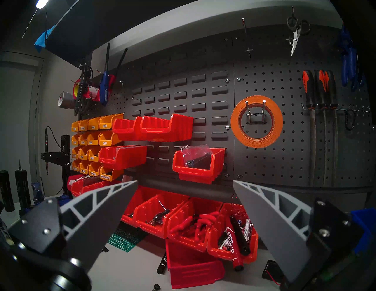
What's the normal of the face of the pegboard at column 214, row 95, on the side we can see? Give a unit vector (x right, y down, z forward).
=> x=-0.43, y=0.03, z=-0.90
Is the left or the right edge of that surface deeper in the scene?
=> Left
